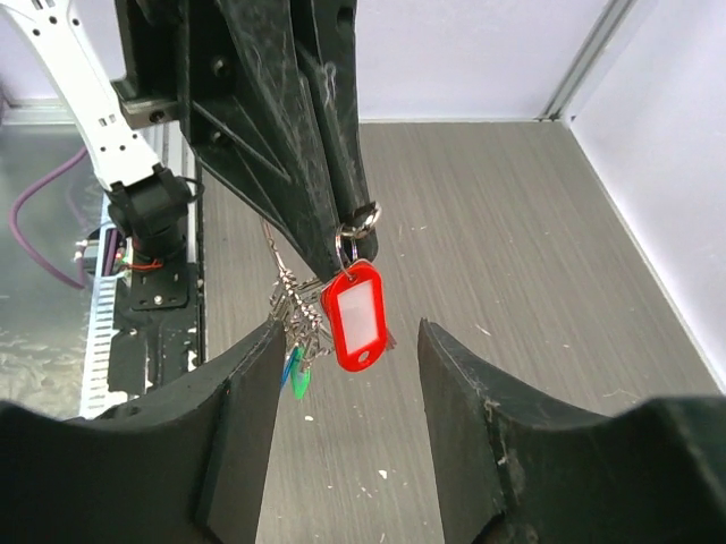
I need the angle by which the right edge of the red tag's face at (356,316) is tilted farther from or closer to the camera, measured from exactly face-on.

36° farther

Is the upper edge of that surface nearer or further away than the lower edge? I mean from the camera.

Nearer

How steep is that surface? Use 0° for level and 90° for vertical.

55°

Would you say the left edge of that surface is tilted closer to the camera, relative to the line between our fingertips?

Yes

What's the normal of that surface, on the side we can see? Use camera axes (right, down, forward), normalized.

(0.56, 0.30, -0.77)

